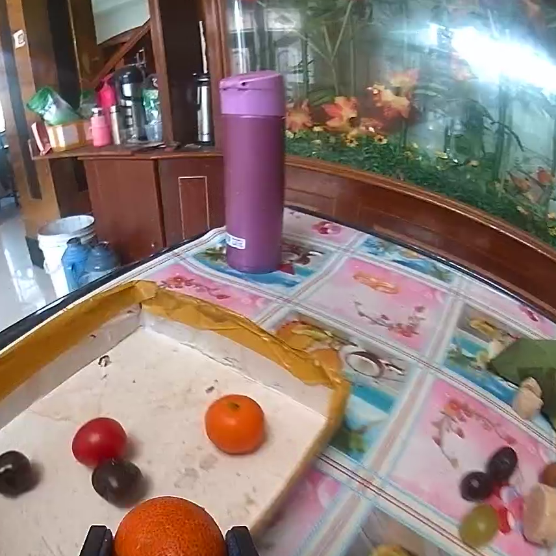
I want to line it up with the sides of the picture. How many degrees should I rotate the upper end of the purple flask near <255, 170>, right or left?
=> Turn it 1° right
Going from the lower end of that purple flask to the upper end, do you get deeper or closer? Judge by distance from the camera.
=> Closer
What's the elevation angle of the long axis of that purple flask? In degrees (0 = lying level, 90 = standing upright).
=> 88°
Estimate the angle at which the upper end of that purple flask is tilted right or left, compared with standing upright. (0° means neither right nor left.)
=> 2° left
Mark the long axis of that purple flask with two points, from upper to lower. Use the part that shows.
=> <250, 70> and <255, 273>
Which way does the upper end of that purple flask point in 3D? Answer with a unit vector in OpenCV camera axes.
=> [0.07, -0.90, -0.43]
